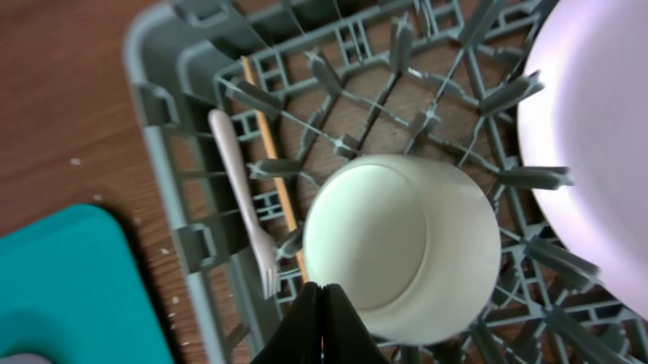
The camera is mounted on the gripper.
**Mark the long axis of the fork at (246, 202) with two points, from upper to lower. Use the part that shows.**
(216, 109) and (277, 294)

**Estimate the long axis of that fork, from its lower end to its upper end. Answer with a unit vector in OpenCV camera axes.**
(-0.32, -0.95, 0.04)

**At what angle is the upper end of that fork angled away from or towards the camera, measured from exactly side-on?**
Away by 4°.

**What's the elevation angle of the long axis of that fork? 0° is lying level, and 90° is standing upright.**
0°.

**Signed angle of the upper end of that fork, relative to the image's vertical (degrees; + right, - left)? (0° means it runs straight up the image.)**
-18

